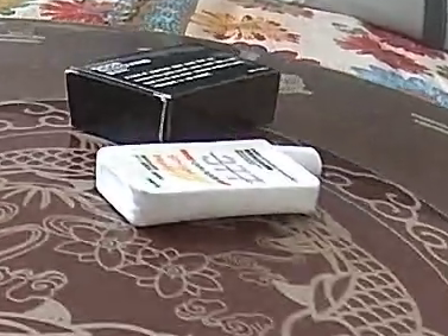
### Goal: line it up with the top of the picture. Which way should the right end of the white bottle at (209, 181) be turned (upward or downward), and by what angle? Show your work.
Ends: right (321, 179); left (96, 191)
Result: turn it 3° down

